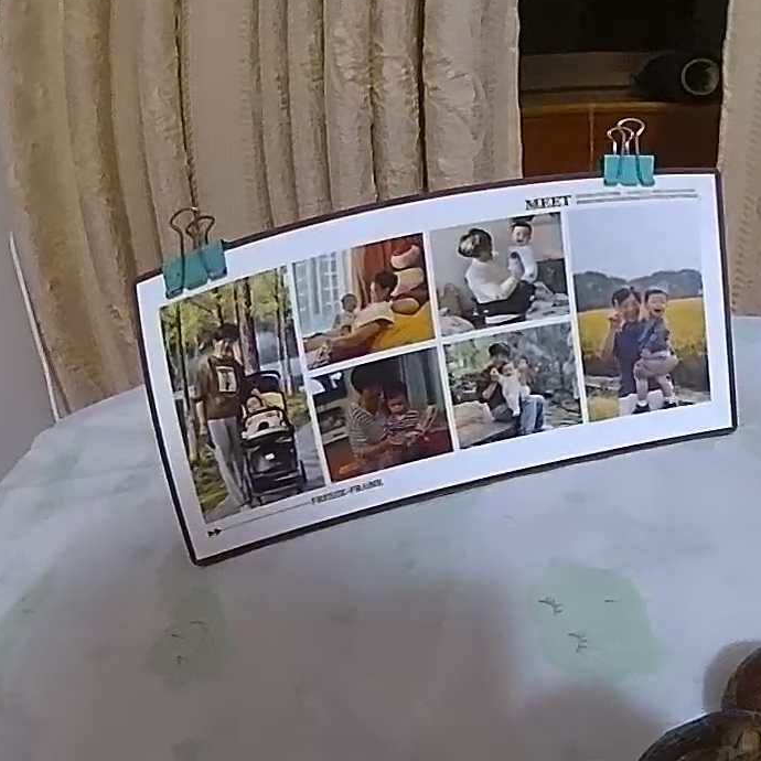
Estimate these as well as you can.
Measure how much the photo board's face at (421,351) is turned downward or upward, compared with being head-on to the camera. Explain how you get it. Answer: Normal (right, down, forward): x=-0.04, y=0.08, z=-1.00
Result: 2° down.
